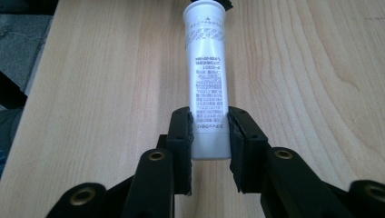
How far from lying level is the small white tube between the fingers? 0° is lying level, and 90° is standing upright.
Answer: 15 deg
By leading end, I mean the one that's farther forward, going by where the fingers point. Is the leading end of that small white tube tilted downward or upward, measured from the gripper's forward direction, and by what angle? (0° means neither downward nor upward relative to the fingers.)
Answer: up by 66 deg
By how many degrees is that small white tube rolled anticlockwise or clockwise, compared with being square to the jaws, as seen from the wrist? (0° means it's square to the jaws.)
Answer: anticlockwise by 3 deg
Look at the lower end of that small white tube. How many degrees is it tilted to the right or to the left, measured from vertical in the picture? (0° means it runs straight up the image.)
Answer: right by 3 deg
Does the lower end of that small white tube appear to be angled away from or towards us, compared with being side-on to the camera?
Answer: towards
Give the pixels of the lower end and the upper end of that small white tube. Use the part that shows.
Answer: (211,159) and (204,0)
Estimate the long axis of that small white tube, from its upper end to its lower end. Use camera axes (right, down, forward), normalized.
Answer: [0.04, 0.99, -0.11]
